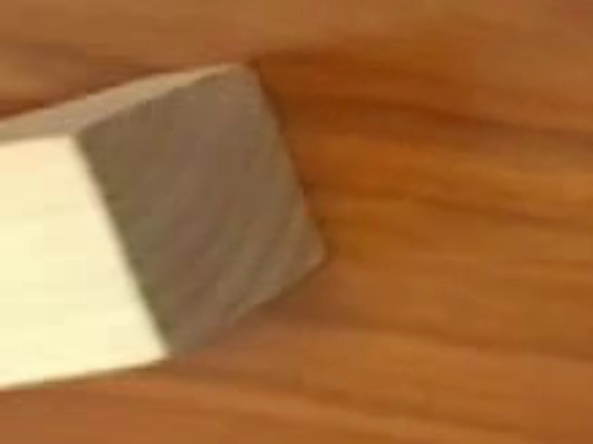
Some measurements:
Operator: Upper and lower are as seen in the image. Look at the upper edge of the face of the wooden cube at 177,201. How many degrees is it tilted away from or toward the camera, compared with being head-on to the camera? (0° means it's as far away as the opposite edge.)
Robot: 9 degrees away from the camera
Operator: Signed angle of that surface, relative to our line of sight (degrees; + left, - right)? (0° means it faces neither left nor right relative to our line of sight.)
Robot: -49
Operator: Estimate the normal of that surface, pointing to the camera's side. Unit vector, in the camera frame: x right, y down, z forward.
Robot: [0.77, -0.11, -0.63]
